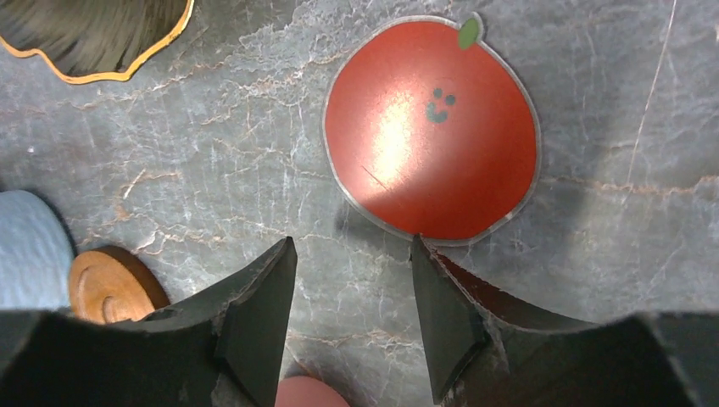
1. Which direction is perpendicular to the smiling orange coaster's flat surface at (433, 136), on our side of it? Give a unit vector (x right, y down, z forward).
x=-0.44, y=0.22, z=-0.87
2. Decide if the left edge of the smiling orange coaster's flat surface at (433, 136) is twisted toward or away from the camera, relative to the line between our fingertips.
Away
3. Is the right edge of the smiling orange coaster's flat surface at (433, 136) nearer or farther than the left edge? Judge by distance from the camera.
Nearer
